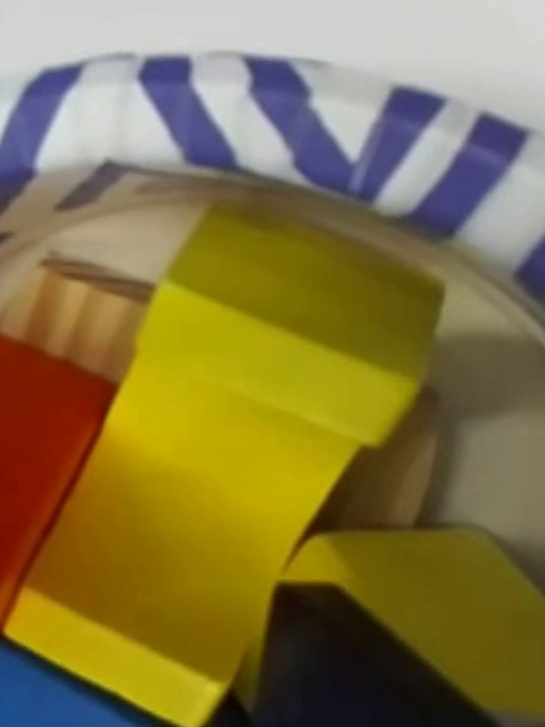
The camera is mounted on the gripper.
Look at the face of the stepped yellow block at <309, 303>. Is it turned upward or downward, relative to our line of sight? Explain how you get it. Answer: Normal (right, down, forward): [0.39, -0.79, -0.47]
Result: up
